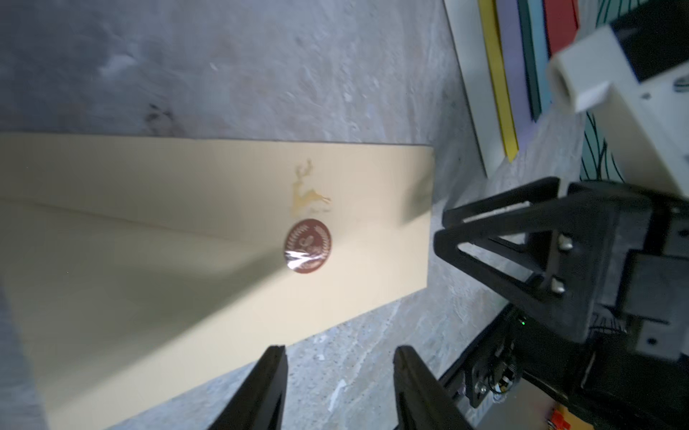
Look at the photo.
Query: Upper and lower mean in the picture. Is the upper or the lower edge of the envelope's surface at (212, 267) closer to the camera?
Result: The upper edge
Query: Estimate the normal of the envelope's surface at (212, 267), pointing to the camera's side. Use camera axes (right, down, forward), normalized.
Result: (0.55, 0.16, -0.82)
